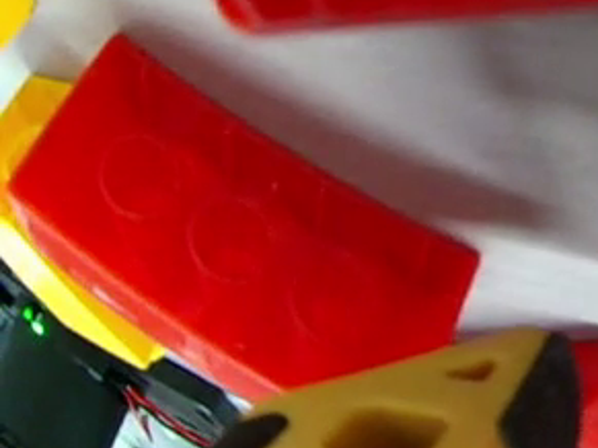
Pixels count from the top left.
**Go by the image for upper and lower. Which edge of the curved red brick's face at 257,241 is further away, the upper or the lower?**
upper

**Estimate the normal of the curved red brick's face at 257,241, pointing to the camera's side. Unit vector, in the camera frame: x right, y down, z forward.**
x=0.09, y=-0.39, z=-0.92

